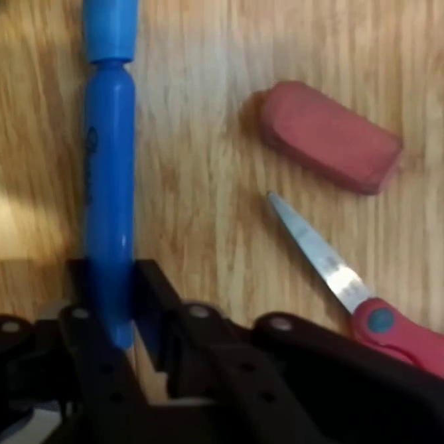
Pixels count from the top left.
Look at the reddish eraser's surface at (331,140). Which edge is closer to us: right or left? The left edge.
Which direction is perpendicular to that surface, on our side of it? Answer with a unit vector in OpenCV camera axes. [0.37, 0.12, -0.92]
